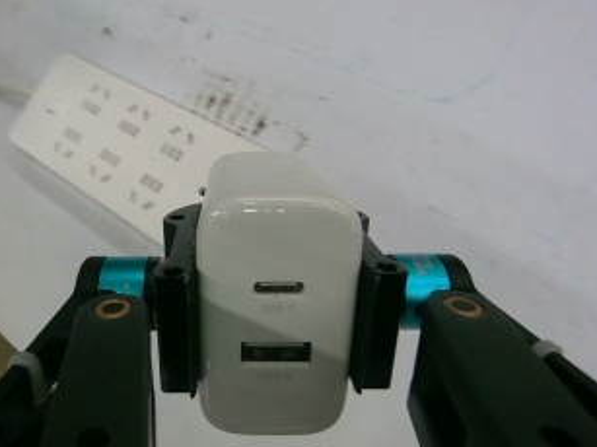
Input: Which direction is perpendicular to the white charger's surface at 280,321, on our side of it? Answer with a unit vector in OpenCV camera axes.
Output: (0.16, 0.27, -0.95)
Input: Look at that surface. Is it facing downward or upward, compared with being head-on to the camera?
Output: down
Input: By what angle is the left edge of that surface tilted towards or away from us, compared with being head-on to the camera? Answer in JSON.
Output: {"direction": "towards", "degrees": 8}
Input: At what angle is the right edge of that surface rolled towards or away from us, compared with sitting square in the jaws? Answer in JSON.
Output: {"direction": "towards", "degrees": 1}
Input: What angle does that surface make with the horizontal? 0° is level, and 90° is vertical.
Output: 35 deg
